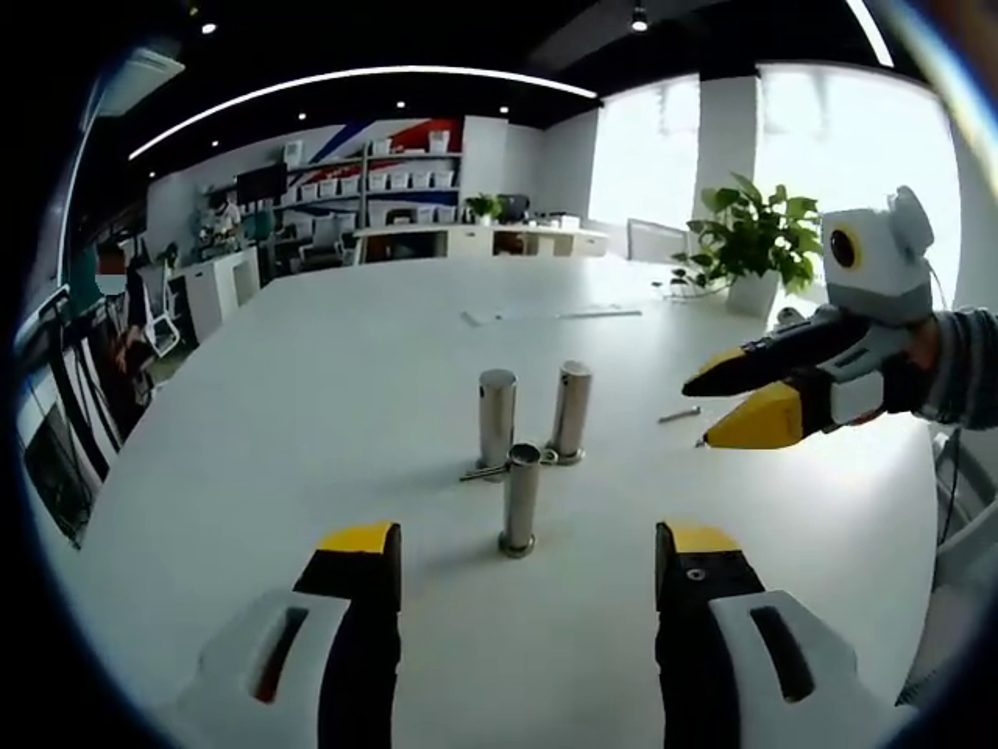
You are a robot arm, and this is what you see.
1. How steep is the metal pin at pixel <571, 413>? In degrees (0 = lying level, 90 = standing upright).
88 degrees.
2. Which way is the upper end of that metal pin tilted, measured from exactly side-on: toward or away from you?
Toward.
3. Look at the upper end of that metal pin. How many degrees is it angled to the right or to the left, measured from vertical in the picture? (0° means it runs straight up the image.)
Right by 8 degrees.
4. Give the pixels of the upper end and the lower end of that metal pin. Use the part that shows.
<577, 361> and <563, 464>
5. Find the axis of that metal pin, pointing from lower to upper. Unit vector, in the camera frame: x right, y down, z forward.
(0.00, -0.89, -0.45)
